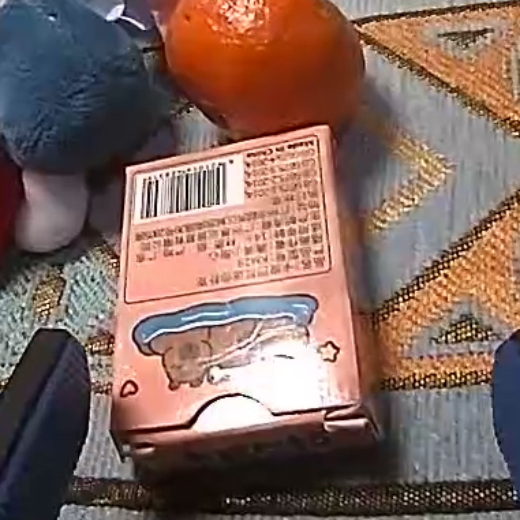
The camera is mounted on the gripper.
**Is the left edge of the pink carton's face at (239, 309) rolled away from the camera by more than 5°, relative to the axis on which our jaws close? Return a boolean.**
true

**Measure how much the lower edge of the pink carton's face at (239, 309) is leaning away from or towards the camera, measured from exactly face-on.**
26° towards

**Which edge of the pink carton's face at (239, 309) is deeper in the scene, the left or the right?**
left

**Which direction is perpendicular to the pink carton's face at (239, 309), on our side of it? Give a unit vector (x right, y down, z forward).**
[-0.27, -0.46, -0.84]

